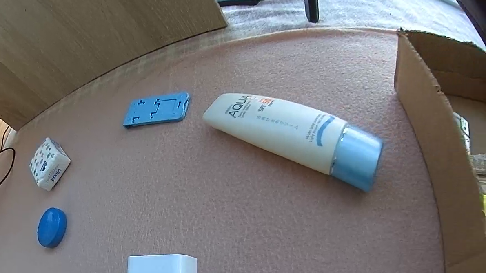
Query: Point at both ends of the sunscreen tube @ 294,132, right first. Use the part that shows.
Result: 377,170 and 205,105
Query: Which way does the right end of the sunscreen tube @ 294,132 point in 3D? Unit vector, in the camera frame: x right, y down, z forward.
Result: (0.80, 0.27, -0.53)
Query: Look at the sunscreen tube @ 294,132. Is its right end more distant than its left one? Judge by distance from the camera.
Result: no
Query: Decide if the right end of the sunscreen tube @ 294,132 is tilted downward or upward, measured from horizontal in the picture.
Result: down
